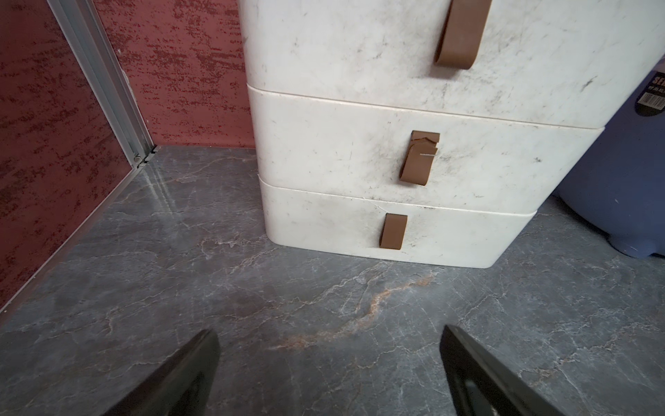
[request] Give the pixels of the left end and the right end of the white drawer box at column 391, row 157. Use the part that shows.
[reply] column 247, row 139 and column 584, row 182
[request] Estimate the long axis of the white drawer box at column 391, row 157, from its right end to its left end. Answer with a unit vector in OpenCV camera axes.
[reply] x=-0.99, y=-0.12, z=-0.02
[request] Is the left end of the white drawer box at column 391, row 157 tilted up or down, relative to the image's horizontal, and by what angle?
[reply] Up by 7 degrees
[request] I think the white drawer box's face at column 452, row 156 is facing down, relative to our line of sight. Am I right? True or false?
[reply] True
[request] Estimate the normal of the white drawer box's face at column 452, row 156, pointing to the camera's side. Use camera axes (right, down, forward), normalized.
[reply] x=-0.03, y=0.64, z=-0.77
